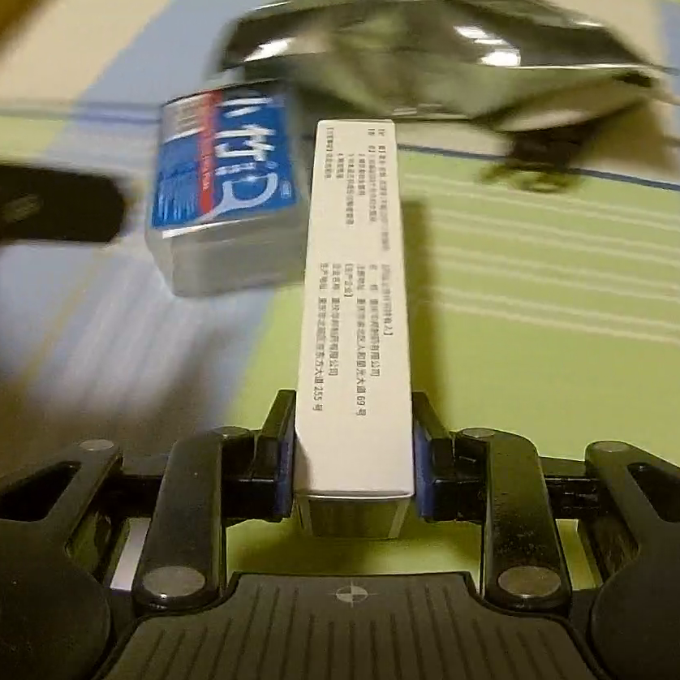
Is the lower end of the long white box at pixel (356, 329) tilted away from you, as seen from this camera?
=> No
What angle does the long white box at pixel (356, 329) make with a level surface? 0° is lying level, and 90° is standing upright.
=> 3 degrees
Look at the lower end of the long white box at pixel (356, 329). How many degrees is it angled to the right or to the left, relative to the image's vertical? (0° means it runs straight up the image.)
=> 1 degree right
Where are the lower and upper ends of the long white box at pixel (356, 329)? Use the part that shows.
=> (358, 538) and (353, 120)
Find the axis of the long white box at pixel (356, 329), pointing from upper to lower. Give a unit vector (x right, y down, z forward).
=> (-0.01, 0.84, -0.54)
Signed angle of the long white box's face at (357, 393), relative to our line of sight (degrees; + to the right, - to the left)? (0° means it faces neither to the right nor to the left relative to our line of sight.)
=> 0
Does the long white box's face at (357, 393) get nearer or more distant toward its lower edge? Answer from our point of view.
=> Nearer
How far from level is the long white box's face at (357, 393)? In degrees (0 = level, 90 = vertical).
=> 6 degrees
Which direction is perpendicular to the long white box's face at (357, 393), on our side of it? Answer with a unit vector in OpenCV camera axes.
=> (-0.03, -0.57, -0.82)
